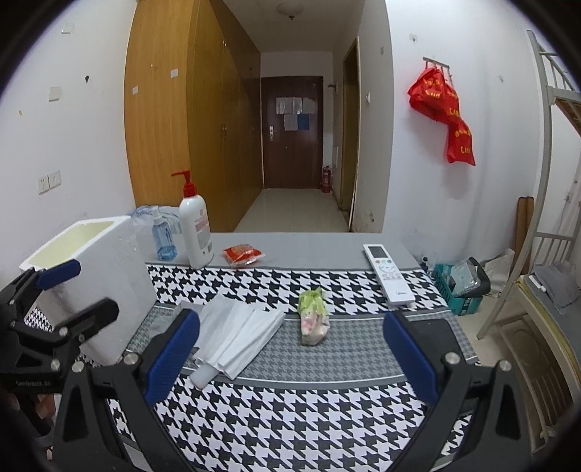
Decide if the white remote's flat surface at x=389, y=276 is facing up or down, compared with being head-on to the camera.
up

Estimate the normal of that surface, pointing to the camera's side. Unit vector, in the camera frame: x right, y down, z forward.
[-0.04, -0.90, -0.44]

